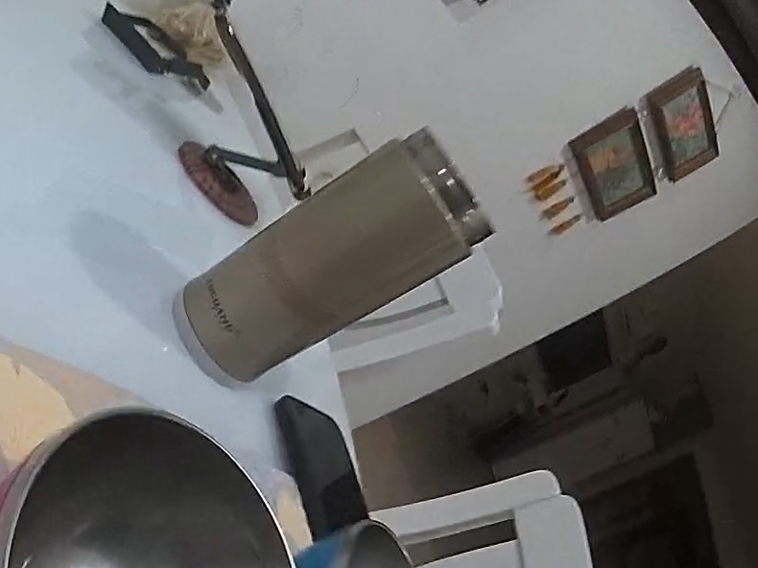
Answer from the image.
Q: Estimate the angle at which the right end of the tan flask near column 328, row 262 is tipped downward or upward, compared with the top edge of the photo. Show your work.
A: Ends: right column 462, row 174; left column 191, row 354
Result: Up by 34 deg.
